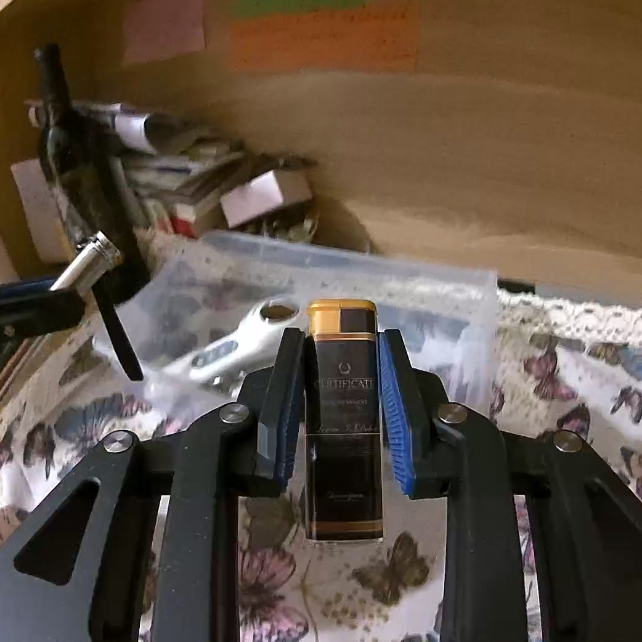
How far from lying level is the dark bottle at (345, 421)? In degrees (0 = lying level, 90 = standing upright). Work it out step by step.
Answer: Ends: lower (346, 540); upper (343, 299)
Axis, upper to lower (right, down, forward): (-0.02, 0.92, -0.39)
Up: (-0.09, -0.70, -0.71)
Result: 22 degrees
